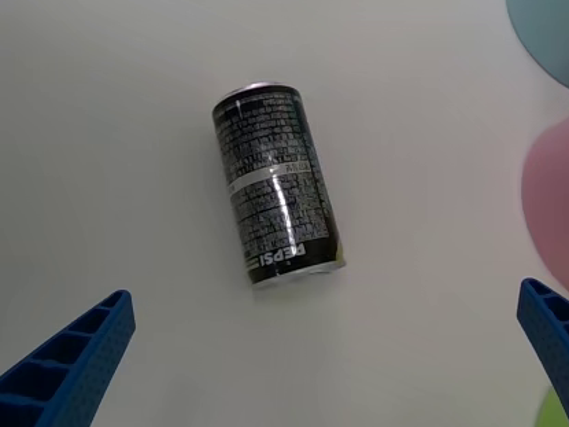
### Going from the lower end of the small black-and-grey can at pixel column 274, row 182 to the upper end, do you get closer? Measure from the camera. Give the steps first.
Ends: upper column 250, row 86; lower column 299, row 279
Axis, lower to upper (right, down, forward): x=-0.25, y=-0.94, z=0.22
Result: No.

